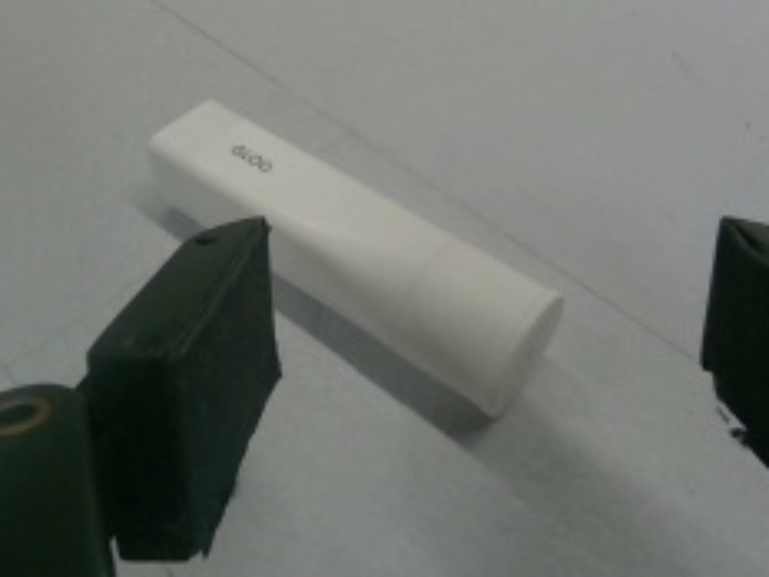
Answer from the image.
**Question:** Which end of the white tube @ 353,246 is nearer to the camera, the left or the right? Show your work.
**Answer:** Ends: right 534,365; left 164,121
Axis, left to right (right, down, forward): [0.76, 0.51, -0.40]
Result: The right end

